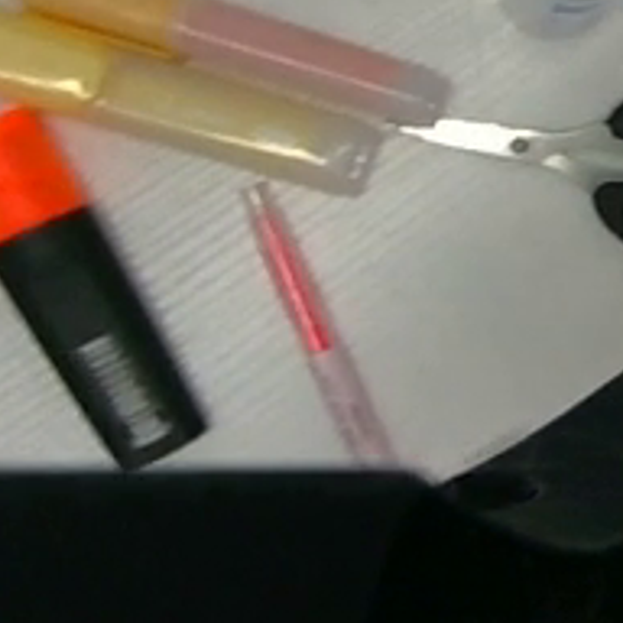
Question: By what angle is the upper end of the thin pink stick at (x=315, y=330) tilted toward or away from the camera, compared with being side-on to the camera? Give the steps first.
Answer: Ends: upper (x=252, y=188); lower (x=378, y=471)
Axis, lower to upper (right, down, forward): x=-0.40, y=-0.92, z=-0.03
Result: toward by 3°

